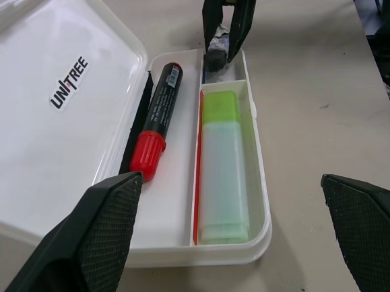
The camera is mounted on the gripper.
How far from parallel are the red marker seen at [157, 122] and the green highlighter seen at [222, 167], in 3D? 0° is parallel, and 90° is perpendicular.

6 degrees.

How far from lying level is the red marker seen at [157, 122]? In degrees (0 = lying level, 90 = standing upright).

1 degree.

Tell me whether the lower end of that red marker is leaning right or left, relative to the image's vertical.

Left.

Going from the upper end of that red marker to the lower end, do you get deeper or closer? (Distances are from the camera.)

Closer.

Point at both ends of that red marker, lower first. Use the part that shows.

[139, 179] and [175, 63]

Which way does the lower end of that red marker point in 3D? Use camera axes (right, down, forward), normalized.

x=-0.13, y=0.75, z=-0.65

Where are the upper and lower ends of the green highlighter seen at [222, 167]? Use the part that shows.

[219, 91] and [225, 243]

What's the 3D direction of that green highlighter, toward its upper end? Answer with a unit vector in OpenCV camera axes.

x=0.04, y=-0.72, z=0.69

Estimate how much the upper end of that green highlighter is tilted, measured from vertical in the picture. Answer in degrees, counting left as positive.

2

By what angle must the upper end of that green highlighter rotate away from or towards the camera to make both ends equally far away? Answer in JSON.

{"turn": "towards", "degrees": 43}

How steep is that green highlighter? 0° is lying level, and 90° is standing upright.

1 degree.

